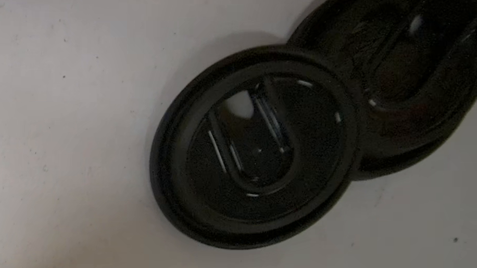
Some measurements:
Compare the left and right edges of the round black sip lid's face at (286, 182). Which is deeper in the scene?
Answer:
right
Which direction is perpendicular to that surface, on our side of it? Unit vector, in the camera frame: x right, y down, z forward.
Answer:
[0.29, -0.11, -0.95]
